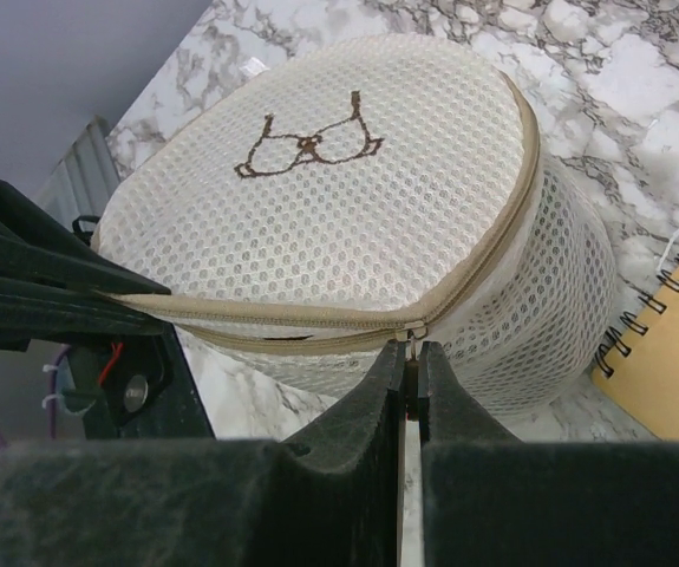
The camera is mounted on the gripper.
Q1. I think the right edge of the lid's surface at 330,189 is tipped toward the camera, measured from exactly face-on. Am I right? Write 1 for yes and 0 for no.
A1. 1

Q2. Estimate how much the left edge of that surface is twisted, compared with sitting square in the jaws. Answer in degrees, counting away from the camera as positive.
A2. 11

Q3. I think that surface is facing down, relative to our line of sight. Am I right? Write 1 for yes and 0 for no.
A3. 0

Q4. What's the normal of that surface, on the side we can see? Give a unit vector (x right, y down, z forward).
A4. [-0.34, -0.53, -0.78]

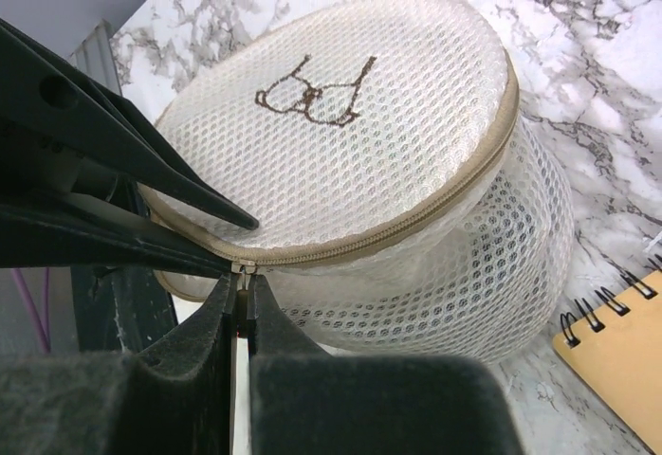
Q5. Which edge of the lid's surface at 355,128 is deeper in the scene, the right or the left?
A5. the left edge

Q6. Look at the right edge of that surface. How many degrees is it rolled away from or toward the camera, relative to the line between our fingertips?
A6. toward the camera by 22 degrees

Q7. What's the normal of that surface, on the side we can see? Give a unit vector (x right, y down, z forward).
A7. [-0.23, -0.46, -0.86]

